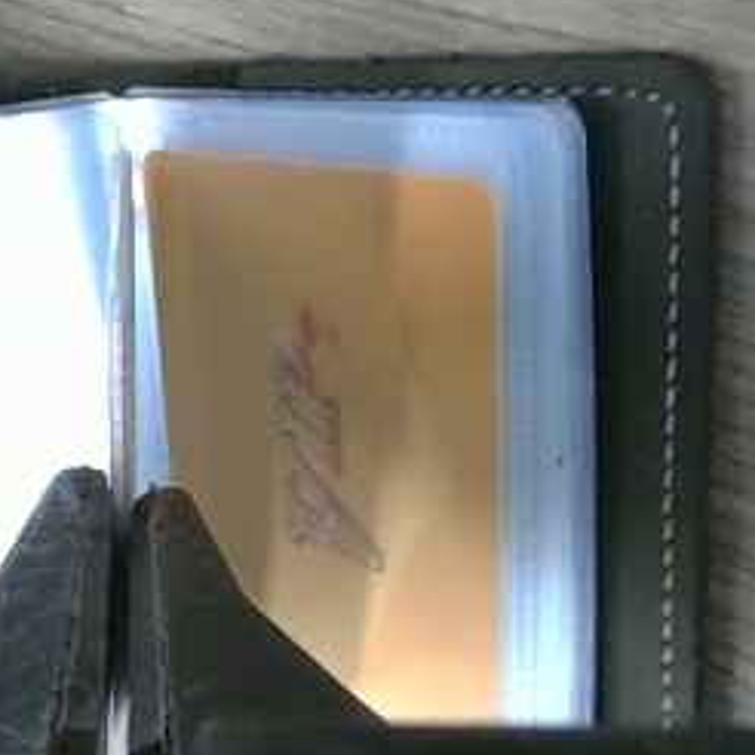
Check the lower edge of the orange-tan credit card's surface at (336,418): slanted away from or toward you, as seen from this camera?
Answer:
Away.
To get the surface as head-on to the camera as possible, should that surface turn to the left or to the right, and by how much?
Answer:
Turn it right by 36°.
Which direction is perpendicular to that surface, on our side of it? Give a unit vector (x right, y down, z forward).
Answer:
[-0.53, 0.29, -0.80]
